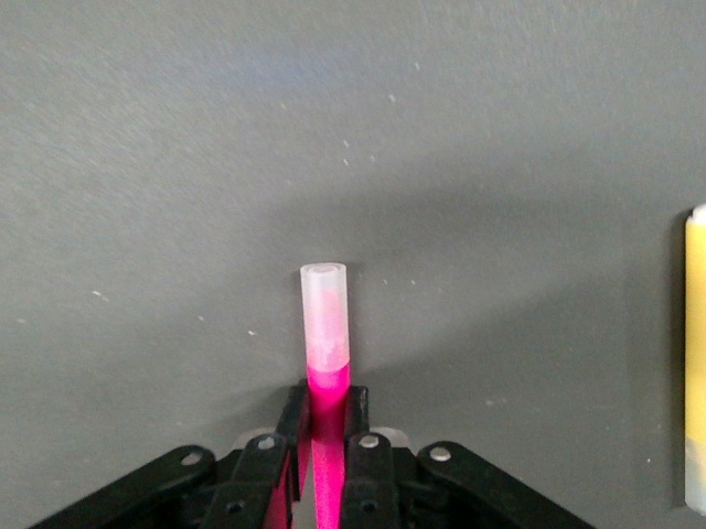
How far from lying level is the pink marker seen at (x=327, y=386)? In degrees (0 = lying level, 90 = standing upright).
5°.
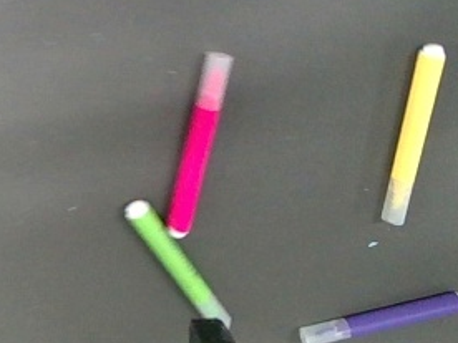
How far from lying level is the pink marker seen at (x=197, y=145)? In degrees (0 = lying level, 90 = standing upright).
2°.
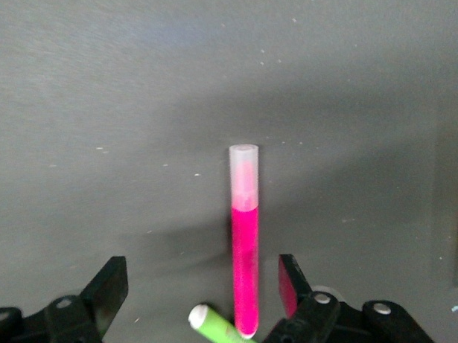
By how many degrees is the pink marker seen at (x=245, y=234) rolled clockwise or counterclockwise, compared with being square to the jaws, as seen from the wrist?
CCW by 1°.
